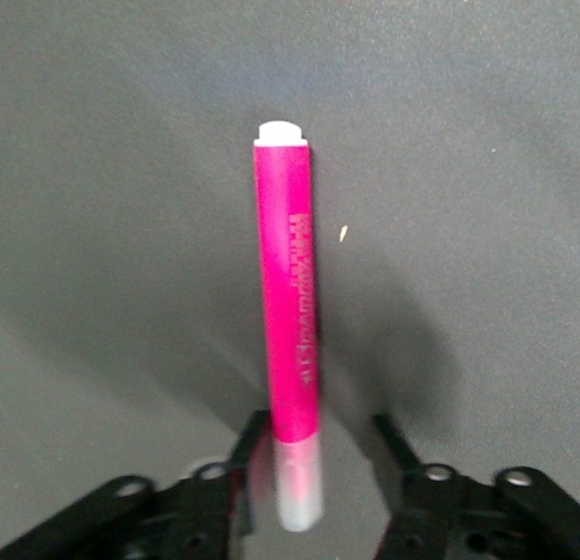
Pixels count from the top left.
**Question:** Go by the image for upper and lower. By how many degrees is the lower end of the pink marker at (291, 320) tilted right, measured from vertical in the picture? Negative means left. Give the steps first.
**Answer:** Ends: lower (301, 531); upper (282, 121)
Result: 3

